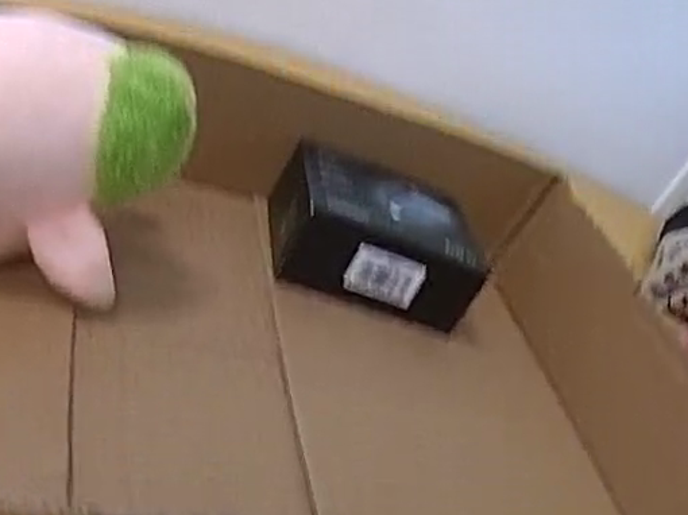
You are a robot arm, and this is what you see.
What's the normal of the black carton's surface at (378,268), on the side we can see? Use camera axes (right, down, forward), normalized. x=0.12, y=0.42, z=-0.90
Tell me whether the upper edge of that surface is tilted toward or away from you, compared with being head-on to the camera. toward
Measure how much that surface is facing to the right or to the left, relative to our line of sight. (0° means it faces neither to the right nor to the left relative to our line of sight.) 10° right
